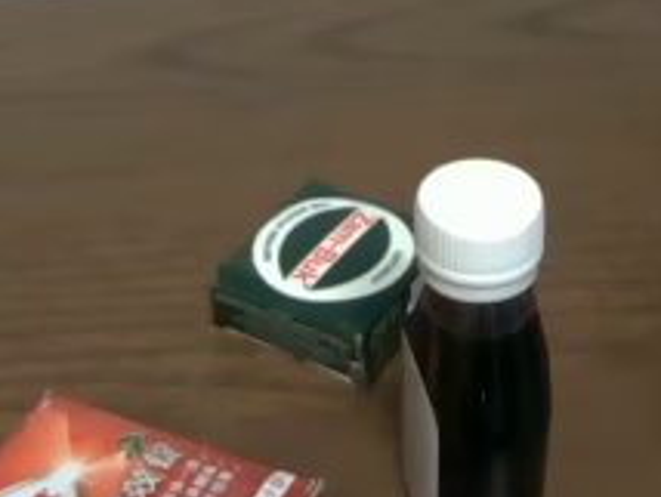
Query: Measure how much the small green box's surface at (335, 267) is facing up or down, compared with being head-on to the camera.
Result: Up by 44 degrees
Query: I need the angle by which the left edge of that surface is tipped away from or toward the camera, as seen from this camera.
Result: Away from the camera by 10 degrees
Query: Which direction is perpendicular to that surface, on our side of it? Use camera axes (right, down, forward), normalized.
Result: [-0.13, -0.70, -0.70]
